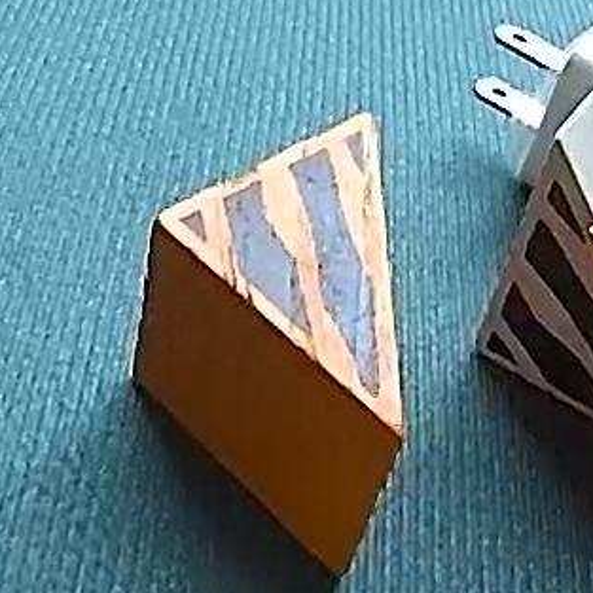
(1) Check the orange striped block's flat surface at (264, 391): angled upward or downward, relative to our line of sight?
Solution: Downward
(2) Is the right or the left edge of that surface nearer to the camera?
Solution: The right edge
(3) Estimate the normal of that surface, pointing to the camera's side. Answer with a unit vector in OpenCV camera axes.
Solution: [-0.70, 0.38, -0.61]
